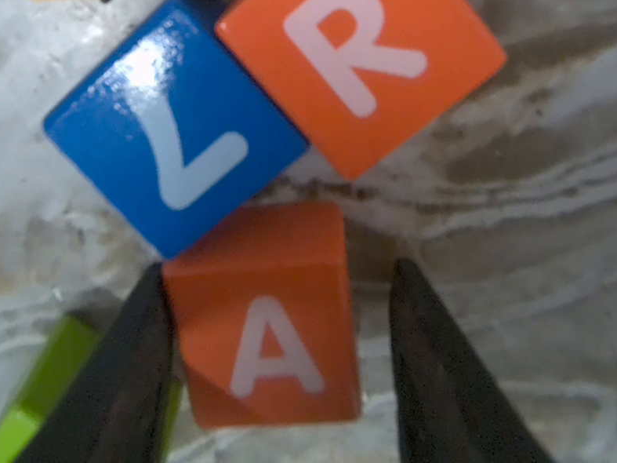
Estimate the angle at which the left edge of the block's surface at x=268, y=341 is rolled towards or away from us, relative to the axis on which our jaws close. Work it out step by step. Normal (right, down, forward): (0.00, 0.55, -0.84)
Line between the fingertips: (1.00, 0.00, 0.04)
Result: away by 2 deg
